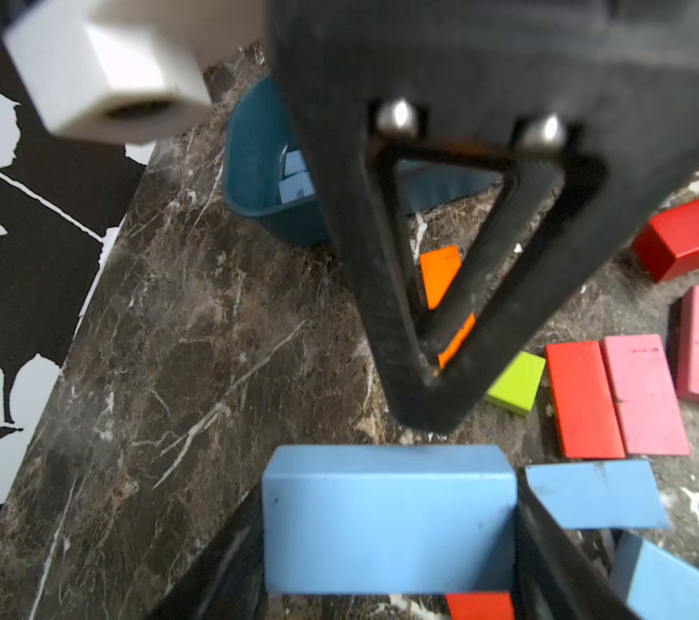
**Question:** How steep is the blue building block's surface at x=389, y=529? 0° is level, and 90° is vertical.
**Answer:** 30°

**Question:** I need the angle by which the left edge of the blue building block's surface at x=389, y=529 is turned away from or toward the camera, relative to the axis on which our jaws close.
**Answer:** toward by 1°

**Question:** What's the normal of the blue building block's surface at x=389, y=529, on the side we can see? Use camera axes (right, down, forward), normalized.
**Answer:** (-0.07, 0.02, -1.00)

